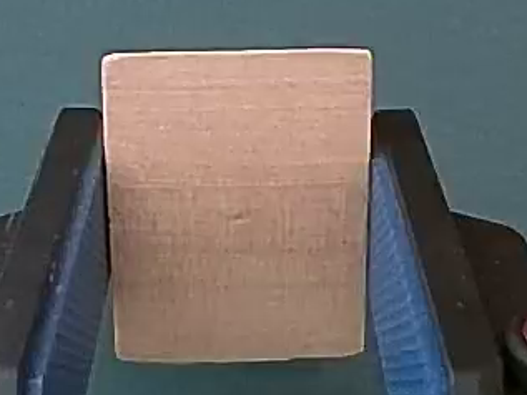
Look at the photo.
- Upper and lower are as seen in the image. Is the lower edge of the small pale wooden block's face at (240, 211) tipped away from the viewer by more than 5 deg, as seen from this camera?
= Yes.
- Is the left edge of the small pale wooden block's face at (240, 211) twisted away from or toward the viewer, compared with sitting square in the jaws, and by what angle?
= Away by 1 deg.
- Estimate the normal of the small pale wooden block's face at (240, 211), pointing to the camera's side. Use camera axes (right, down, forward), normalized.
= x=0.01, y=0.36, z=-0.93
